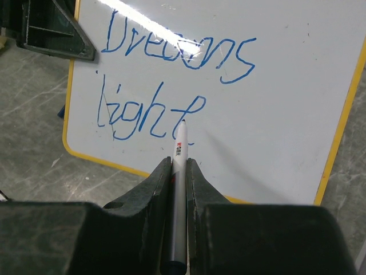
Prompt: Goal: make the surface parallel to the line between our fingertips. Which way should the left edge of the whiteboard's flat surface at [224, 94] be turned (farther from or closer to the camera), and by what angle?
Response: turn it 14 degrees closer to the camera

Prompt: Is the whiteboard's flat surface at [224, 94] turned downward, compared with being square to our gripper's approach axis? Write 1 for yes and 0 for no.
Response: 0

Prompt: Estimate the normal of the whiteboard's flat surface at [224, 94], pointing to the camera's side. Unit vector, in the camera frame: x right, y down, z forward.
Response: [-0.27, 0.11, -0.95]

